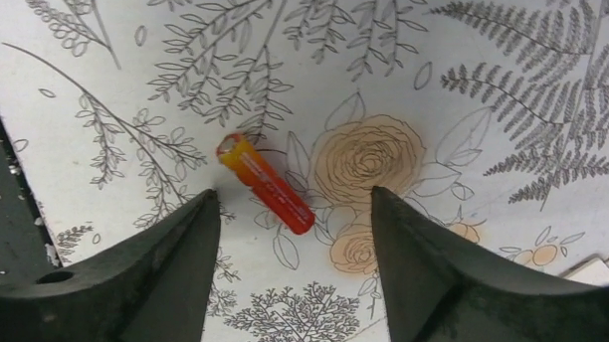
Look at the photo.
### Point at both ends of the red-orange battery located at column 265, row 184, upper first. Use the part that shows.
column 223, row 139 and column 308, row 229

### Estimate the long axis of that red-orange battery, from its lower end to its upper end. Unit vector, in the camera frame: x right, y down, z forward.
[-0.59, -0.66, -0.46]

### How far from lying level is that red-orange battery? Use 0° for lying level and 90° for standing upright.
4 degrees

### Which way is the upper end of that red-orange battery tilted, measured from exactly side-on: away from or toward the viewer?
toward

